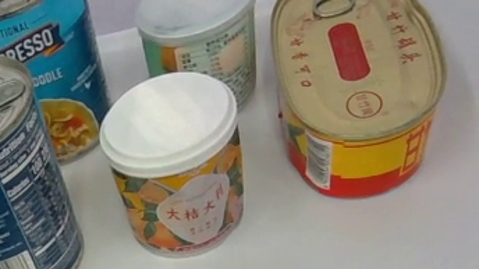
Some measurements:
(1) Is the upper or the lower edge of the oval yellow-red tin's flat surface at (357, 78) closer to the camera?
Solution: lower
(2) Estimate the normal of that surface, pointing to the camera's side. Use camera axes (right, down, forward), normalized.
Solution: (-0.10, -0.76, -0.64)
